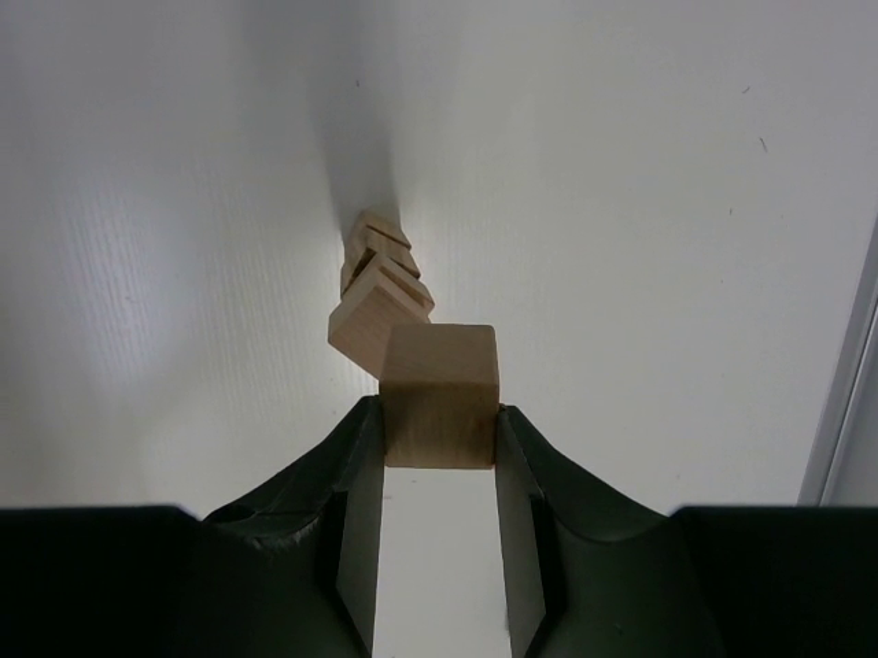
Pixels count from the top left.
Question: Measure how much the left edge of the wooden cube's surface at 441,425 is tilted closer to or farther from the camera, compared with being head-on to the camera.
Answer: 3 deg closer

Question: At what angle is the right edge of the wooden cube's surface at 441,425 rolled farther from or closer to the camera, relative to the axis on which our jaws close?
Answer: 2 deg farther

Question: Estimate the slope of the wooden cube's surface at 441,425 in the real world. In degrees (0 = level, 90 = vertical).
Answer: 8 deg

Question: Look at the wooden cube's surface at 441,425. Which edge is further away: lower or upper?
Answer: Lower

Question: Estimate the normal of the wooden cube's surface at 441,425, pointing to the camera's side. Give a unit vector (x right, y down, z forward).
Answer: [0.04, 0.40, -0.92]

